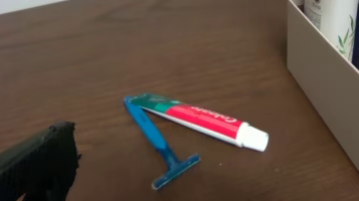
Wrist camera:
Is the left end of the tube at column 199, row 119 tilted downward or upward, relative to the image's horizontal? Upward
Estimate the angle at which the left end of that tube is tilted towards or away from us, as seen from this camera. Away from us by 28 degrees
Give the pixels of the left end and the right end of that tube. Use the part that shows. column 132, row 95 and column 267, row 143
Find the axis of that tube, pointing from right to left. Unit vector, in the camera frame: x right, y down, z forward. [-0.81, -0.28, 0.51]
